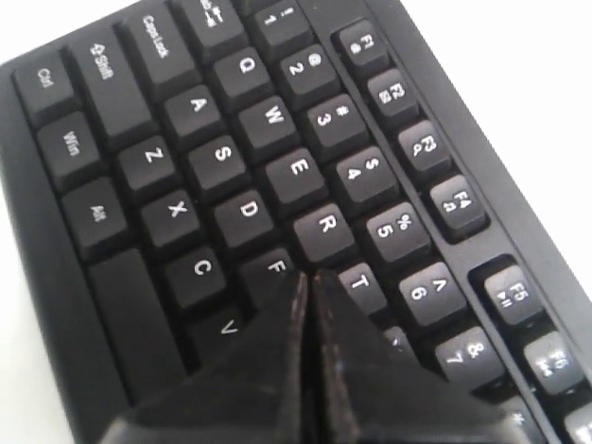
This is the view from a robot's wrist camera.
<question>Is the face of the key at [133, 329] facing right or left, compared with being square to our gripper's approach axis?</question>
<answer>Left.</answer>
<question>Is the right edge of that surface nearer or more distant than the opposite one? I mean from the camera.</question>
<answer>Nearer.</answer>
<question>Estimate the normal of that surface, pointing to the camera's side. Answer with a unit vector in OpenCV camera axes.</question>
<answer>x=-0.16, y=-0.14, z=-0.98</answer>
